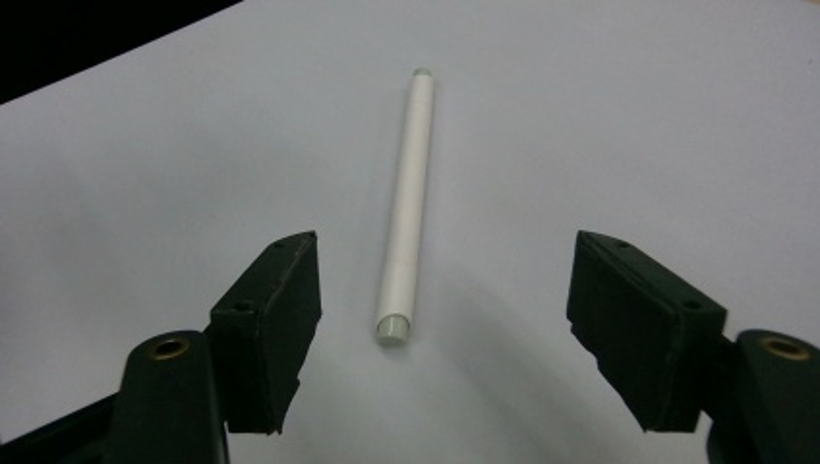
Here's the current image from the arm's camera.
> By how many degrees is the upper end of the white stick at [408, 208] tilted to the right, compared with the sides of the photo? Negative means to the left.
6
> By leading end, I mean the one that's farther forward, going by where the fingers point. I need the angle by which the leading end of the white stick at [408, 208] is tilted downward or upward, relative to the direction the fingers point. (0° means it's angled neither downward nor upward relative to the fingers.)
up by 39 deg
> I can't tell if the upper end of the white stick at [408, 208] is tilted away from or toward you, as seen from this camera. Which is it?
away
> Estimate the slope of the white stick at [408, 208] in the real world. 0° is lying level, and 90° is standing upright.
0 deg
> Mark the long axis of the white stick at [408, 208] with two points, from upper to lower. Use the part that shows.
[424, 68] and [392, 343]
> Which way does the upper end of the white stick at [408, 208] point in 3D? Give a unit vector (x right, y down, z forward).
(0.09, -0.83, 0.55)
